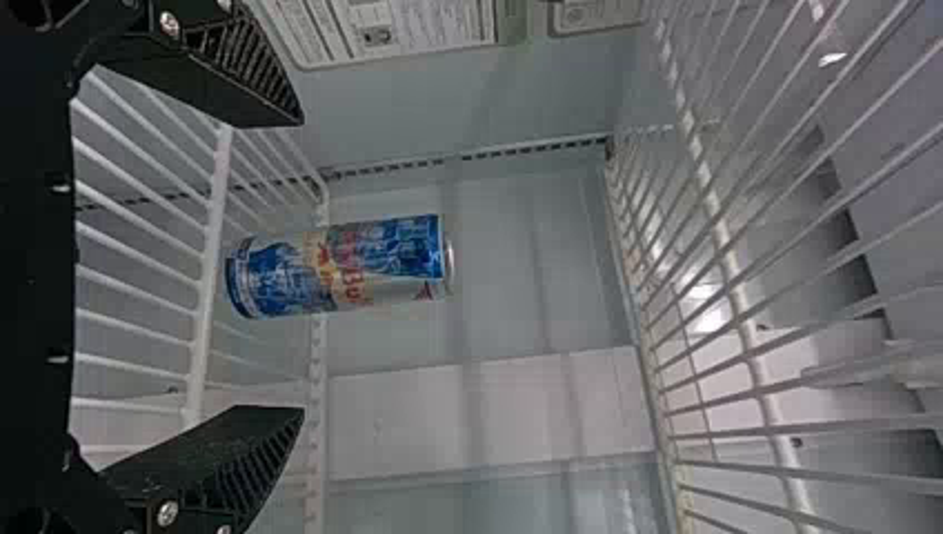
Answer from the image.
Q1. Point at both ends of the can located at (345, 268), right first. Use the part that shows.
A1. (453, 256) and (225, 282)

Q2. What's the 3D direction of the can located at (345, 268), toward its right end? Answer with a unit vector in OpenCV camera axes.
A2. (0.99, -0.11, -0.04)

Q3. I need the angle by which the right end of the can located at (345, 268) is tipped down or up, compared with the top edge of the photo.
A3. 6 deg up

